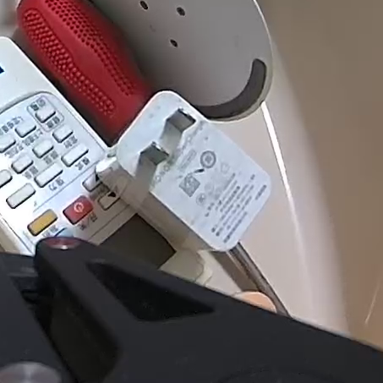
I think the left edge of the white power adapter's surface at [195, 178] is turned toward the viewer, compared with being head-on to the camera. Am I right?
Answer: yes
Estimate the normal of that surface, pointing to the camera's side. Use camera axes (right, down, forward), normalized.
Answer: (0.28, -0.04, -0.96)
